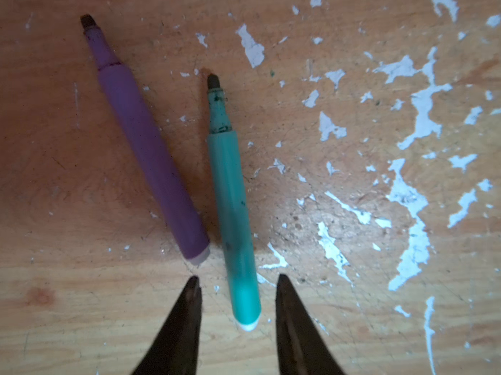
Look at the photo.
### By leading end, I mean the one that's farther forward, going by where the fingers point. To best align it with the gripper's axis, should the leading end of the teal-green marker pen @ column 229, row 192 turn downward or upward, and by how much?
Turn it 69 degrees downward

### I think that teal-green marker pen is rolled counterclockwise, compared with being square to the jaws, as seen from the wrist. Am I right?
Yes

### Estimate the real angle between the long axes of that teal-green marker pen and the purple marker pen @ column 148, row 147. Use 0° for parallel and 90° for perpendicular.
16 degrees

